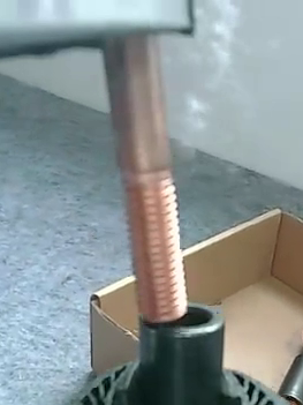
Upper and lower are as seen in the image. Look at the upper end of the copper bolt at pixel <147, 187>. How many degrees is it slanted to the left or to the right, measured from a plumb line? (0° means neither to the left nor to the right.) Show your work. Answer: Ends: upper <129, 35>; lower <164, 322>
Axis, lower to upper (right, down, forward): [-0.11, -0.96, -0.27]
Up: [0.08, -0.88, -0.48]
Result: To the left by 11 degrees.
